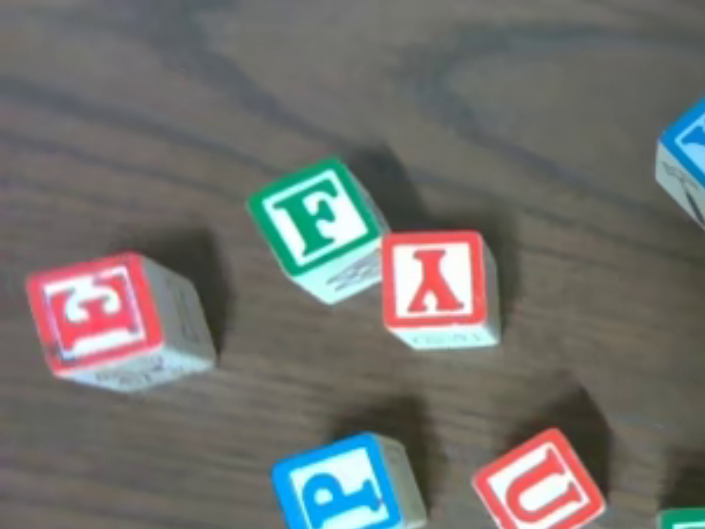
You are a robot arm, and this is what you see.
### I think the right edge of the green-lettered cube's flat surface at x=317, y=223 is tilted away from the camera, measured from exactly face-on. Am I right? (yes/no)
No.

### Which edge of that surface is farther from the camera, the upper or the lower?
Upper.

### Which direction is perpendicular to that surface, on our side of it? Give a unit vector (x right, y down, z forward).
[-0.31, -0.28, -0.91]

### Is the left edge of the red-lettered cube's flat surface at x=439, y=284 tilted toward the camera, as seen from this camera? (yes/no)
No.

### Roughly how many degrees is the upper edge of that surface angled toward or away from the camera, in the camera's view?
15° away.

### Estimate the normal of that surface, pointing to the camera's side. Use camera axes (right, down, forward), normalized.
[-0.30, -0.27, -0.91]

